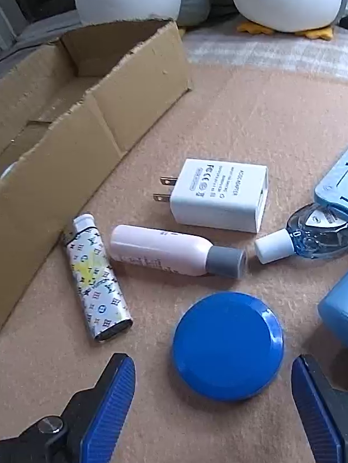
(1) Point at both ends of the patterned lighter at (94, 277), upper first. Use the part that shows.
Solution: (76, 216) and (114, 337)
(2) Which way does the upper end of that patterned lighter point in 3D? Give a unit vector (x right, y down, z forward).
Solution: [-0.37, -0.71, 0.60]
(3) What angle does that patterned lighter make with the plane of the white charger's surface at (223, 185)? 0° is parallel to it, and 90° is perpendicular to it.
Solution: 1 degree
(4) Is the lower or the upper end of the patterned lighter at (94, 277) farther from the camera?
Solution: the upper end
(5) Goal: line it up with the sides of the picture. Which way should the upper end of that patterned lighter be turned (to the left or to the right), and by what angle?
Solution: turn it 17 degrees to the right
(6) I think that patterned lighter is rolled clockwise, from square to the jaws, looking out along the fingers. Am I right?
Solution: no
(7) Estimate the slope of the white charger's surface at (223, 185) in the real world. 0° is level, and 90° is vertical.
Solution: 1 degree
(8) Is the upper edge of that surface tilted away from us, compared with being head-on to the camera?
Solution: yes
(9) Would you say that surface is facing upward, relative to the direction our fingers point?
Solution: yes
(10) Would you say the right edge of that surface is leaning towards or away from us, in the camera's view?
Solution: towards us
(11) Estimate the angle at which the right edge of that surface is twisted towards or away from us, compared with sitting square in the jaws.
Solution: 9 degrees towards us
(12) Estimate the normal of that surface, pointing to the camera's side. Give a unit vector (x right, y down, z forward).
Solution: [-0.25, -0.54, -0.80]
